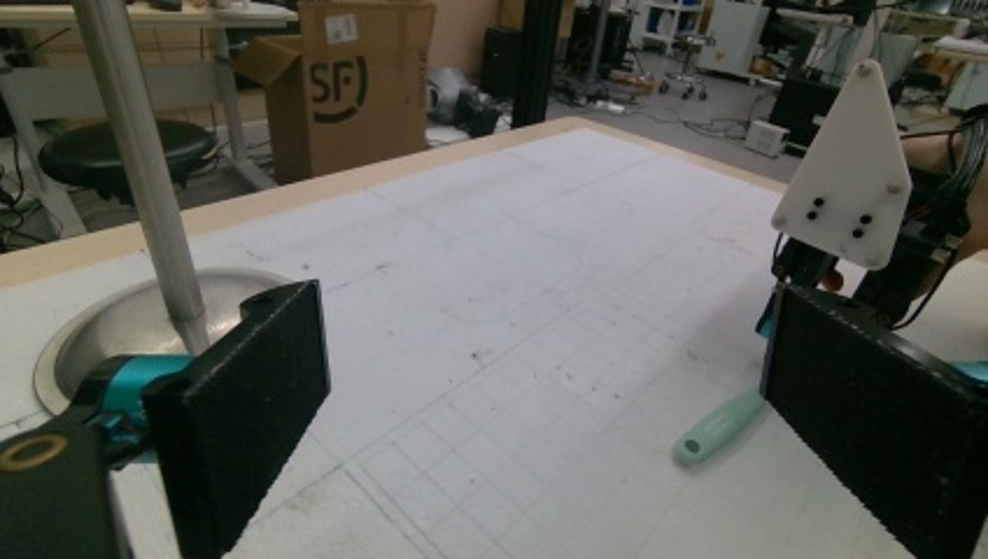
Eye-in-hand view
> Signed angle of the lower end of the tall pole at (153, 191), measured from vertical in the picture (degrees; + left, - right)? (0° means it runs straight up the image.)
-16
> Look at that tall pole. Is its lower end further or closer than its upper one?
Further
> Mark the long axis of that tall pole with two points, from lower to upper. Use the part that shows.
(199, 352) and (97, 0)
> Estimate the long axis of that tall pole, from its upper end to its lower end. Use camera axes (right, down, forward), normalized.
[-0.08, 0.85, 0.52]
